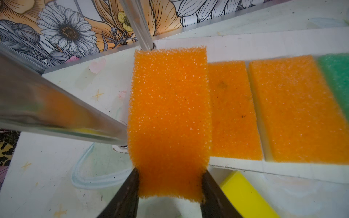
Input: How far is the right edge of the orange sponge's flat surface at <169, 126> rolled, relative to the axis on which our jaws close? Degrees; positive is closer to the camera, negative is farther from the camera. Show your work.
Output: Normal (right, down, forward): (-0.03, -0.24, -0.97)
Line between the fingertips: (1.00, 0.00, 0.05)
Result: 4
